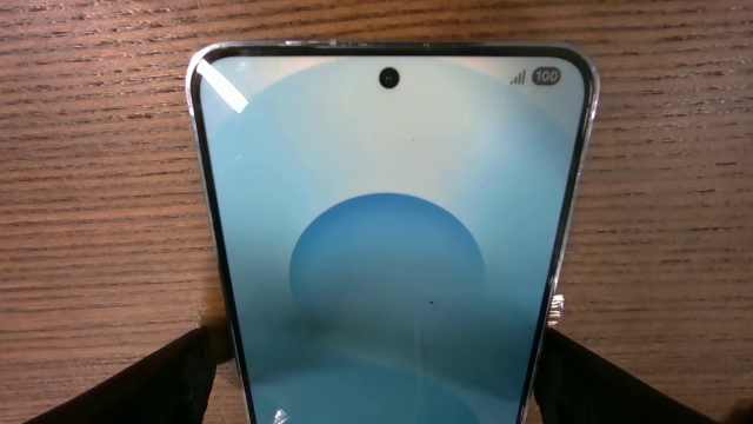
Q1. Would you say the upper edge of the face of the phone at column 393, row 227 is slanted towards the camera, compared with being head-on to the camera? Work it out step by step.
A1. Normal (right, down, forward): [-0.01, 0.40, -0.92]
Result: Yes

